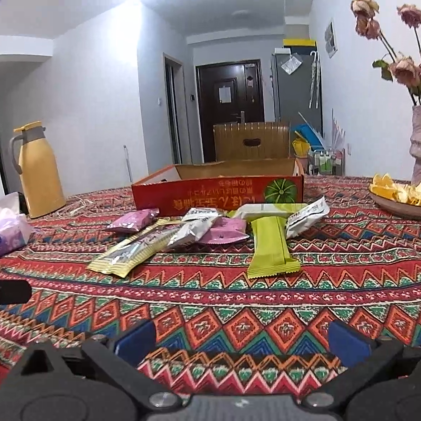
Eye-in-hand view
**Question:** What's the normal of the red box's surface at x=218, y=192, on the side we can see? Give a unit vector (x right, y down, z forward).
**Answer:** (-0.25, 0.34, -0.91)

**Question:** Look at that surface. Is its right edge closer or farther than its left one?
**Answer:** Closer

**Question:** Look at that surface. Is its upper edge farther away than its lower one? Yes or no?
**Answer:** No

